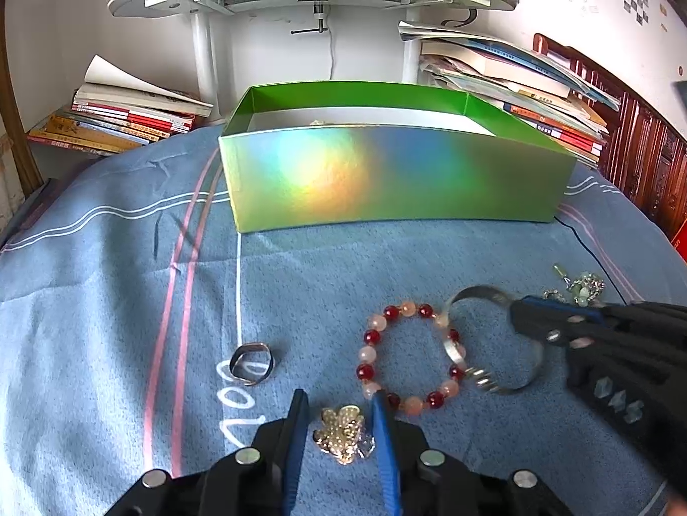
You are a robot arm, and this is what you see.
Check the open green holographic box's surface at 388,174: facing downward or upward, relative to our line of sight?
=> Down.
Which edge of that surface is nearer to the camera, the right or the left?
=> Left.
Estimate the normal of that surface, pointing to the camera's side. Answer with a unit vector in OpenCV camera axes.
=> x=0.17, y=0.66, z=-0.73
